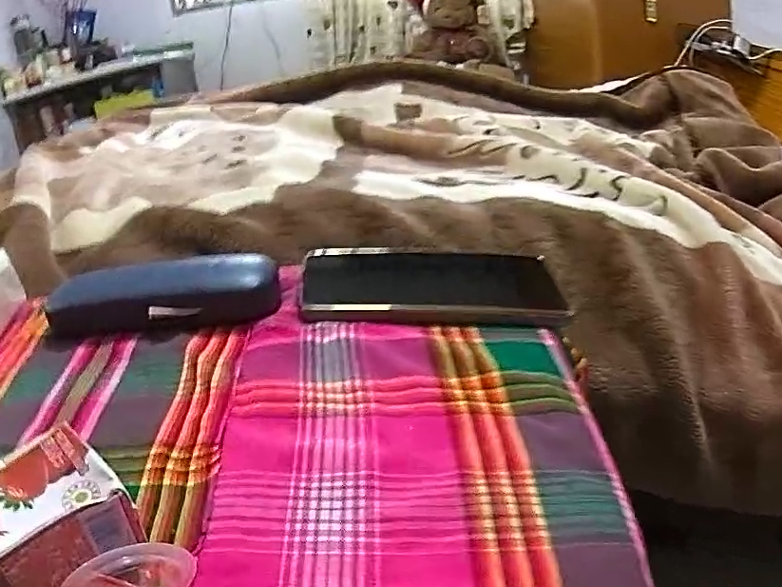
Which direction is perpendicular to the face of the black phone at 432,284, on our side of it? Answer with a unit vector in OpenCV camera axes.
(0.01, -0.86, -0.52)
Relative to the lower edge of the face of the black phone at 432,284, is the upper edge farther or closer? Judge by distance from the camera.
Farther.
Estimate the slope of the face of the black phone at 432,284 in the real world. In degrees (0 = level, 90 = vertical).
5 degrees.
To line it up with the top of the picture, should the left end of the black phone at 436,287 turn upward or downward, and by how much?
Turn it 3 degrees down.
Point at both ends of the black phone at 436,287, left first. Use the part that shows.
298,285 and 572,298
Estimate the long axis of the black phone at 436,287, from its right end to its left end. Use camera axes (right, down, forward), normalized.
(-1.00, -0.01, 0.00)
